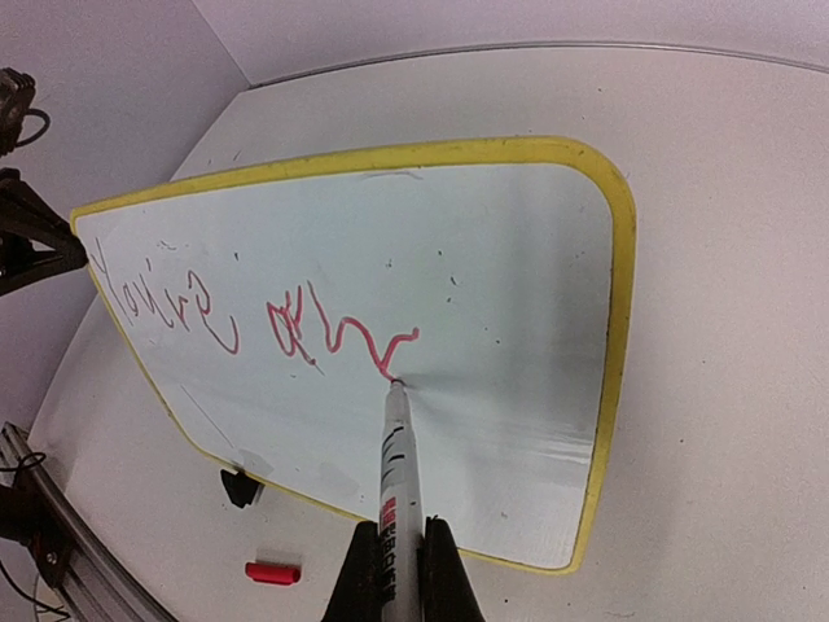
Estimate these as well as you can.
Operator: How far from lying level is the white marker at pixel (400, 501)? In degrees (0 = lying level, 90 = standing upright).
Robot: 40°
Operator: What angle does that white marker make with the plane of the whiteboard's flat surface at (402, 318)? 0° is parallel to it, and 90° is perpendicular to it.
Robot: 56°
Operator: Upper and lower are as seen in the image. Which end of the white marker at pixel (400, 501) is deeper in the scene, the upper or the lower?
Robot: Upper
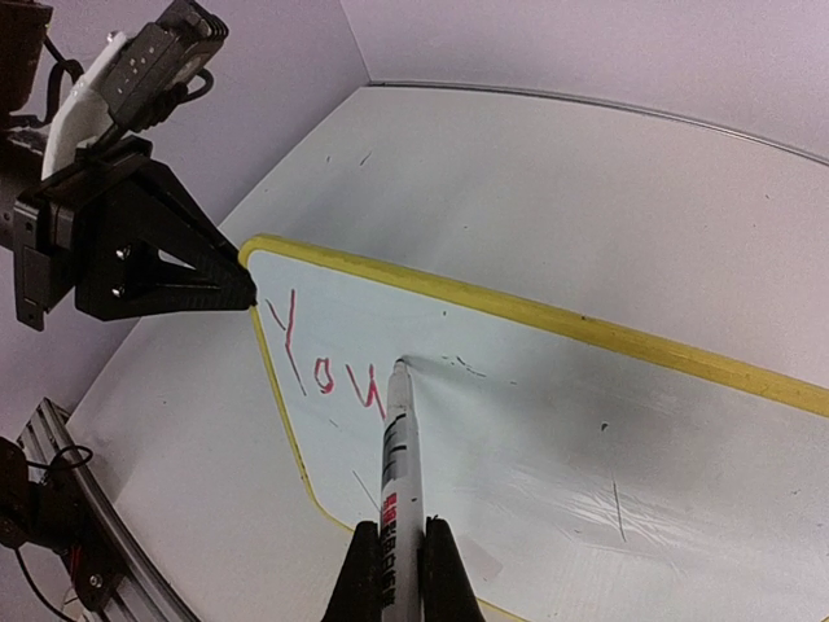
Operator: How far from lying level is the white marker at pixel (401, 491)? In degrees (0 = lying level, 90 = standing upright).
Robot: 29°
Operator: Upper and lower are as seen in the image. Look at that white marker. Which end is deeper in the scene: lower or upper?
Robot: Upper
